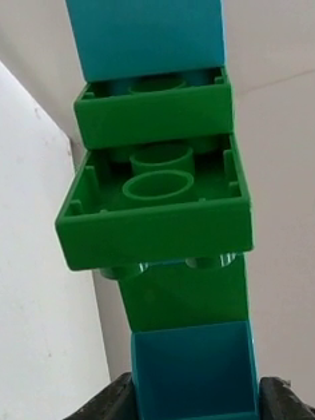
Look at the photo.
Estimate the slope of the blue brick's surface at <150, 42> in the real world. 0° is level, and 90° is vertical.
89°
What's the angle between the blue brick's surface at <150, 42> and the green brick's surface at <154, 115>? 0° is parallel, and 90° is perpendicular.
4°
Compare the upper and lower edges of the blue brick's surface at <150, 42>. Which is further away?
the lower edge
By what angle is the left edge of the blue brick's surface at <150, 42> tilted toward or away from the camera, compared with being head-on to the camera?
2° away from the camera
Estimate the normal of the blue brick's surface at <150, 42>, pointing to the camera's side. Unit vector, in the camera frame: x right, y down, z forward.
(-0.02, 0.46, -0.89)
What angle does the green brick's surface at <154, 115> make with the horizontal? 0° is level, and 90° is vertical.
89°
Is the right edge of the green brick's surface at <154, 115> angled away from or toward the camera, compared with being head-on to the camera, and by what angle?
3° toward the camera
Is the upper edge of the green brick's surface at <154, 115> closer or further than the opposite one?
closer
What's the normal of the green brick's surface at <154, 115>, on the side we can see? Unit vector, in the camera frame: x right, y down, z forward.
(-0.05, 0.39, -0.92)
